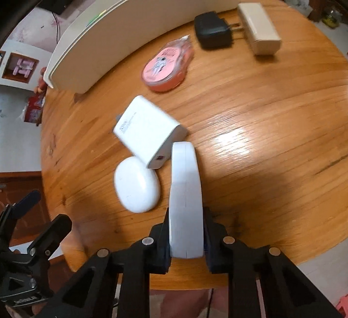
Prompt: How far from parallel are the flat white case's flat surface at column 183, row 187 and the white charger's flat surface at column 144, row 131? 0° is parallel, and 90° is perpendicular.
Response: 35 degrees

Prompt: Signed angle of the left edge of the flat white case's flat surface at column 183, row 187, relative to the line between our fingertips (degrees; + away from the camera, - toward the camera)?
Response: 1

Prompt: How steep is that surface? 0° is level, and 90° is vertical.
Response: 36 degrees

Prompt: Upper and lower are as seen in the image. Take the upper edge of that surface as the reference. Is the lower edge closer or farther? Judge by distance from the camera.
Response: Closer

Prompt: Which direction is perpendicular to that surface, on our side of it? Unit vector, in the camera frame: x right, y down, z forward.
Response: [-0.09, -0.58, -0.81]

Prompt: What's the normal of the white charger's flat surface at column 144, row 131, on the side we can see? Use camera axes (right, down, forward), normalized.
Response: [-0.39, -0.06, -0.92]

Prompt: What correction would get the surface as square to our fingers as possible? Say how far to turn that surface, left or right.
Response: Turn it 18 degrees right

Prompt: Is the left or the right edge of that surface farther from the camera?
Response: Left

